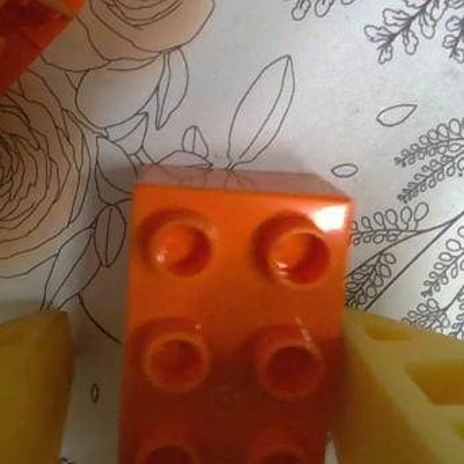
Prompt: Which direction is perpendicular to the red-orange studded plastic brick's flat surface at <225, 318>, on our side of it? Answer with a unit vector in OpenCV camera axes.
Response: [0.12, 0.31, -0.94]

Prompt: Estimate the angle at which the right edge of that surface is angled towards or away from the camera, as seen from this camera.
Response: 7 degrees away from the camera

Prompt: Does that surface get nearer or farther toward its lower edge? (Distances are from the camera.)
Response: farther

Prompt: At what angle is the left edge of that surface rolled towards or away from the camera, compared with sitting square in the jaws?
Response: 3 degrees towards the camera

